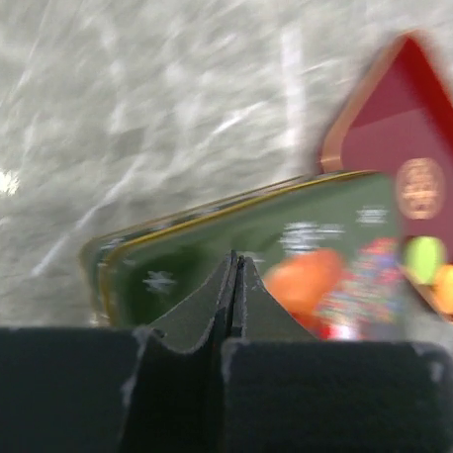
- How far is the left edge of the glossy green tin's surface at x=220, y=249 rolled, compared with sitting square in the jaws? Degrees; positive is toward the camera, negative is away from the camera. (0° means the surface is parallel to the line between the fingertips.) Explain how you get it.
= Normal (right, down, forward): (0.43, 0.10, -0.90)
Line between the fingertips: (1.00, 0.01, -0.08)
Result: 30
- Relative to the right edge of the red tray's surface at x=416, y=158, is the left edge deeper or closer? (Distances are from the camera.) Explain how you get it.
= Normal (right, down, forward): (0.48, 0.03, -0.88)
Result: Closer.
